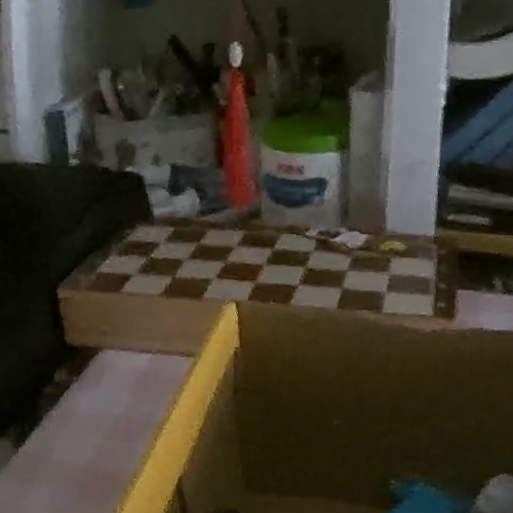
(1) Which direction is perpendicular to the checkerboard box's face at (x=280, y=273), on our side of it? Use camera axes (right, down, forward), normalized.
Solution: [-0.03, -0.91, -0.41]
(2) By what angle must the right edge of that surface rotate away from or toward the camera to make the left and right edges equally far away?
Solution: Turn it away from the camera by 3°.
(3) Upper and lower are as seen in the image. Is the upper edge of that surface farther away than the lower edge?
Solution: Yep.
